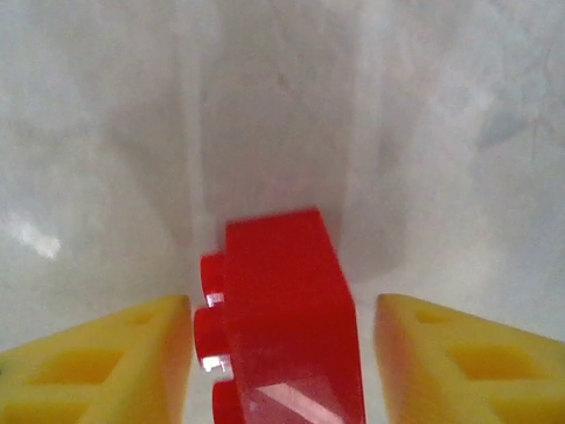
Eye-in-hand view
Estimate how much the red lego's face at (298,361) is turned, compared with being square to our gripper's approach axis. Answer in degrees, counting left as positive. -4
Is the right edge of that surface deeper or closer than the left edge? Deeper
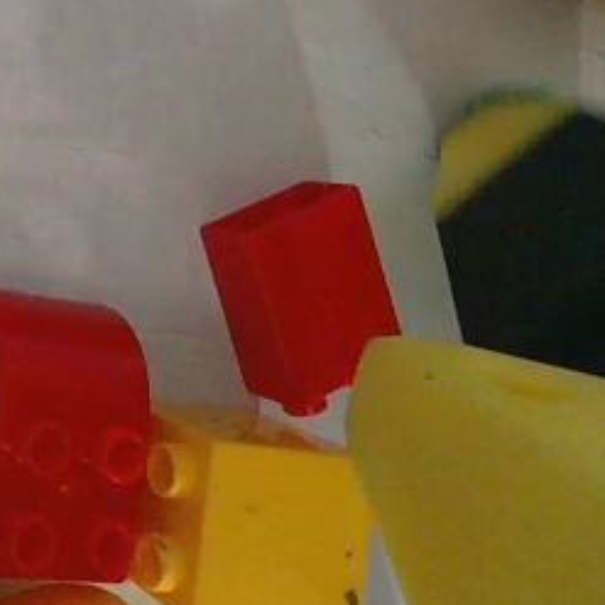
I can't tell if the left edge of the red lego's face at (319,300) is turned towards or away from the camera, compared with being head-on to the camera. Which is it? Towards
